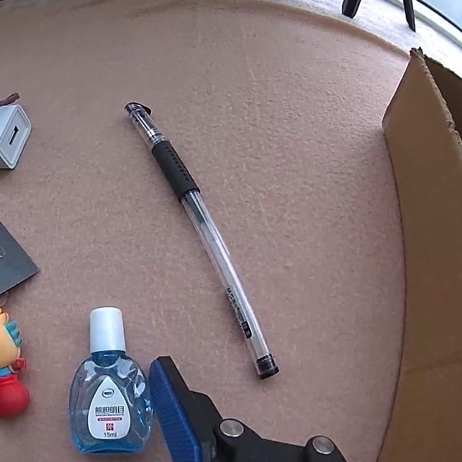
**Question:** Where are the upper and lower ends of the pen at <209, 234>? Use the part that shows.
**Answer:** <130, 101> and <268, 377>

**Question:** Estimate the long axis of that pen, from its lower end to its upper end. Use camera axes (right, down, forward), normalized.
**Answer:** [-0.45, -0.84, 0.30]

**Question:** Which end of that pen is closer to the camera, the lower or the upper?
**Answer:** Lower

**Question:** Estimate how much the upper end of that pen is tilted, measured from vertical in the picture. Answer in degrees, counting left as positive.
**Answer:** 26

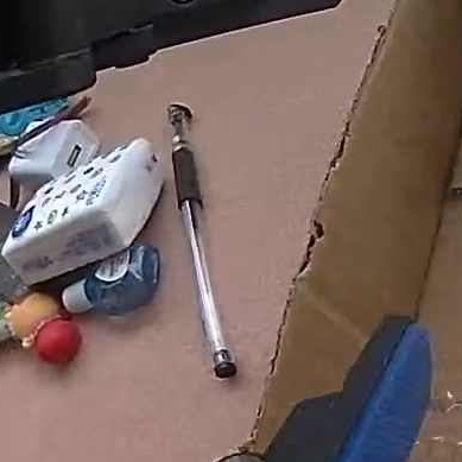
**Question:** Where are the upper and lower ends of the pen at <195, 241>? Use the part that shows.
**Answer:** <176, 102> and <224, 379>

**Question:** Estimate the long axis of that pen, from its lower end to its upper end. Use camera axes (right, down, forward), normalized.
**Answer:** [-0.16, -0.76, 0.63]

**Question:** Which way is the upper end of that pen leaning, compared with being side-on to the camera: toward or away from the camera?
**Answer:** Away

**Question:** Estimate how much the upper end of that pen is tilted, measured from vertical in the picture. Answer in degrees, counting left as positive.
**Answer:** 10

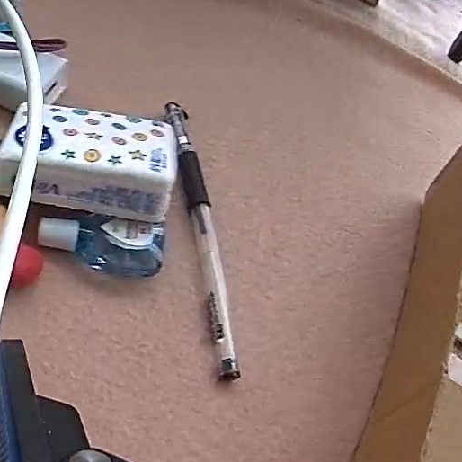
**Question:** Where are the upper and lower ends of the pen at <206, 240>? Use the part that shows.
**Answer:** <172, 101> and <229, 380>

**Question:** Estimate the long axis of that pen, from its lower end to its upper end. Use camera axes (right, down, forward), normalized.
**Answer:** [-0.21, -0.87, 0.45]

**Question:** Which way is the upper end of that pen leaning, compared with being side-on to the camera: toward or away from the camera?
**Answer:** Away

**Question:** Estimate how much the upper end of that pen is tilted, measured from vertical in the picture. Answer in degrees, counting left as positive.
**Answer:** 12

